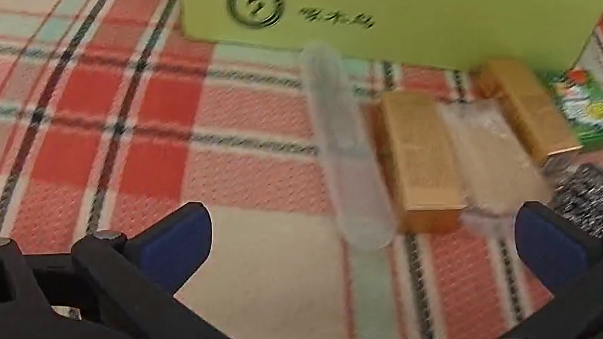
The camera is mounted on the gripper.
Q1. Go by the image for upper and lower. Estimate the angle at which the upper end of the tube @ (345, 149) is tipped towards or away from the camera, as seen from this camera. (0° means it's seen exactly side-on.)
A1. 38 deg away

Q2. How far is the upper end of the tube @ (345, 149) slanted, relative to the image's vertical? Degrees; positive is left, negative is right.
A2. 16

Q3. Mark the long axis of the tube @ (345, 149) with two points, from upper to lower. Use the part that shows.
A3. (317, 46) and (374, 251)

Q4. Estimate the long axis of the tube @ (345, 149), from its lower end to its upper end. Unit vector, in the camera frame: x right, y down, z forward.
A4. x=-0.16, y=-0.81, z=0.57

